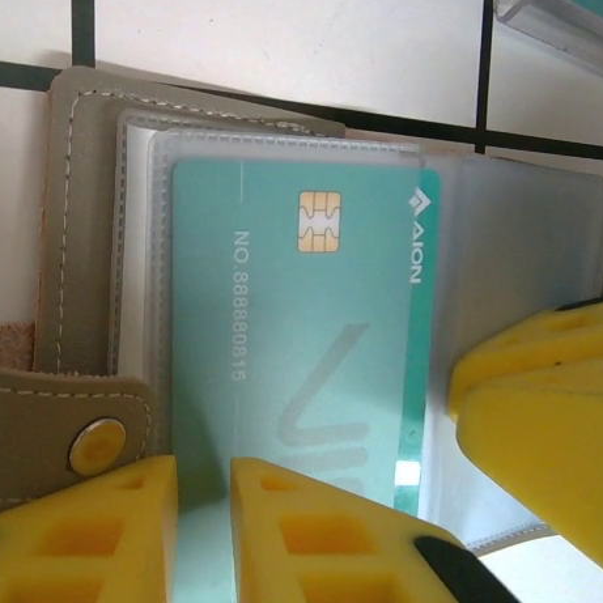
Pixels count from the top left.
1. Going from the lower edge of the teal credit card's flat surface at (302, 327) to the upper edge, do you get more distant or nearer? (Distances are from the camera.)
nearer
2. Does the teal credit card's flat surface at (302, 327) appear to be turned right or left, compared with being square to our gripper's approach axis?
right
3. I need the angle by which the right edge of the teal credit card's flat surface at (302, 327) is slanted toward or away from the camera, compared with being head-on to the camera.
away from the camera by 30 degrees
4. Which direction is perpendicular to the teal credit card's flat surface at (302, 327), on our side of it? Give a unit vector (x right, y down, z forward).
(0.50, 0.09, -0.86)
